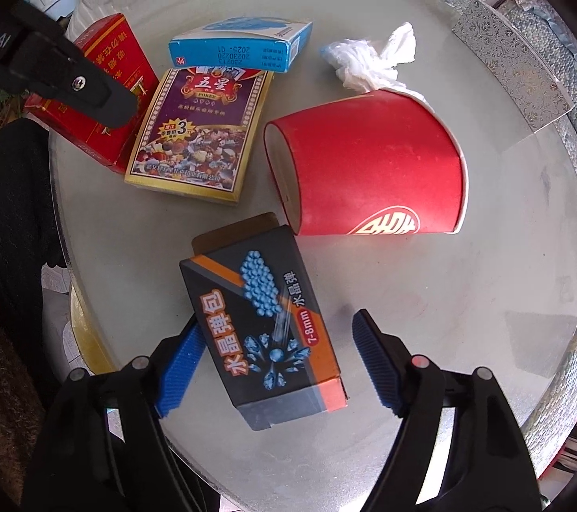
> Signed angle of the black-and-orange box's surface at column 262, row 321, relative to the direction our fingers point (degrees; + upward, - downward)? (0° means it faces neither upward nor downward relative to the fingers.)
22
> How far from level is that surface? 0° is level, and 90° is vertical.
2°.
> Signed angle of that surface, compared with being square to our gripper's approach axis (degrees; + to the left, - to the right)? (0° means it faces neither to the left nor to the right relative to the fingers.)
-1
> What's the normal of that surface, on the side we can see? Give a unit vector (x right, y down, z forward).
(0.04, -0.11, -0.99)
